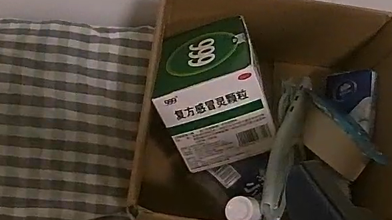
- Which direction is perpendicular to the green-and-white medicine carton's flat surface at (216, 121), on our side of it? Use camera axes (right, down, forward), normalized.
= x=-0.02, y=0.58, z=-0.81
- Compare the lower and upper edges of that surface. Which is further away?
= the lower edge
